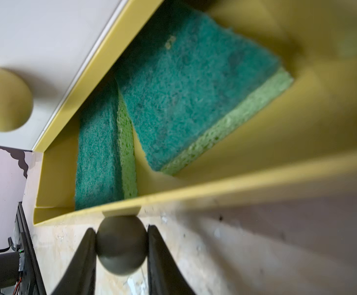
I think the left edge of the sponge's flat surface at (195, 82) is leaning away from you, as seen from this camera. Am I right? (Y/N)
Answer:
Y
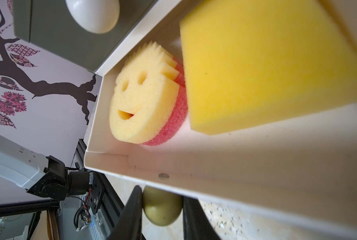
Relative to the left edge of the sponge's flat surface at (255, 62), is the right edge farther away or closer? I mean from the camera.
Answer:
closer
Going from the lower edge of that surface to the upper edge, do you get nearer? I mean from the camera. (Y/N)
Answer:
N
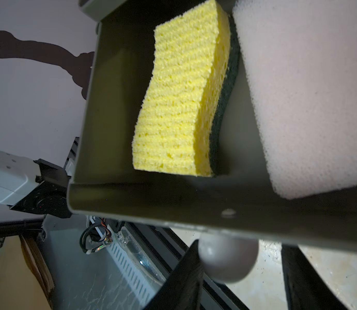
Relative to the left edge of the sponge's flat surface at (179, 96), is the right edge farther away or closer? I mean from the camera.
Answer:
closer
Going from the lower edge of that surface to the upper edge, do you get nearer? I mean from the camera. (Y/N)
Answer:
N
